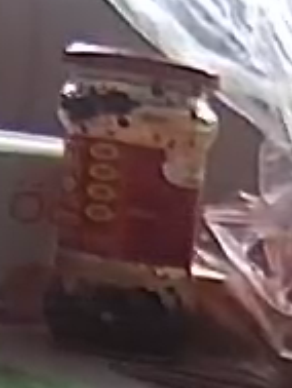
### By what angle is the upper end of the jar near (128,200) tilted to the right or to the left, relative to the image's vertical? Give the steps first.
Ends: upper (142,51); lower (111,351)
Result: 6 degrees to the right

